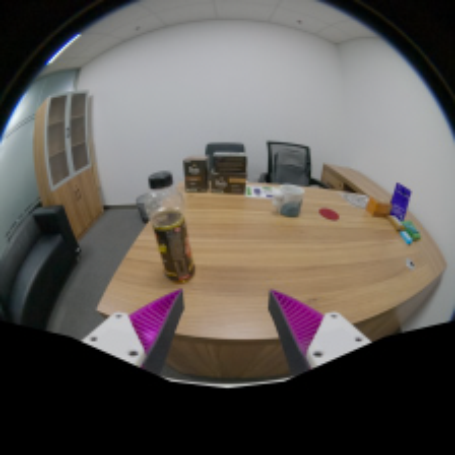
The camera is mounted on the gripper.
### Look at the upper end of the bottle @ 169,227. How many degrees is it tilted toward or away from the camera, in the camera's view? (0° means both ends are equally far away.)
toward by 32°

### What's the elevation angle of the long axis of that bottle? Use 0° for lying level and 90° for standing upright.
86°

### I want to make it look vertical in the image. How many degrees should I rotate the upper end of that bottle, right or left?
turn it right by 12°

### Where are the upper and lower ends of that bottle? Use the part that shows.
159,171 and 183,281

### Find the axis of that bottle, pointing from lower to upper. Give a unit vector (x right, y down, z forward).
[-0.03, -0.85, -0.52]

